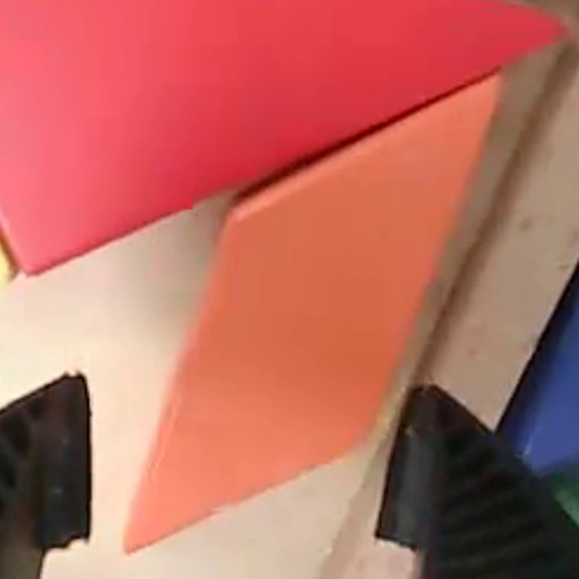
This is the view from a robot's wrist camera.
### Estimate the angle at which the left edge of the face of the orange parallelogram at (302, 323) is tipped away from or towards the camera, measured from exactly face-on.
Towards by 5°.

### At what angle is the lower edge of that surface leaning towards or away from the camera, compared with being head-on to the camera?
Away by 21°.

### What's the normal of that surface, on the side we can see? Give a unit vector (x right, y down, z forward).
[0.07, 0.32, -0.94]

